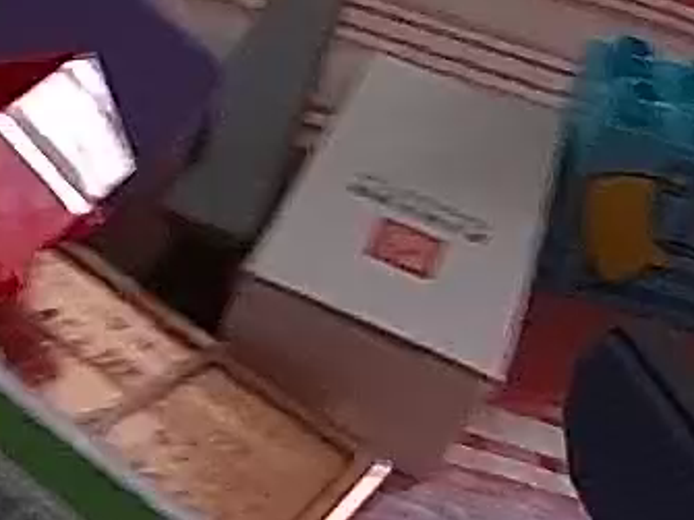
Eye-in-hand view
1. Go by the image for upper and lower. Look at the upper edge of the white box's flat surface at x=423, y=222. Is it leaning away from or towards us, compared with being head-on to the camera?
away from us
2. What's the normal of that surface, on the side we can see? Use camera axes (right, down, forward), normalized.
[0.29, -0.73, -0.62]
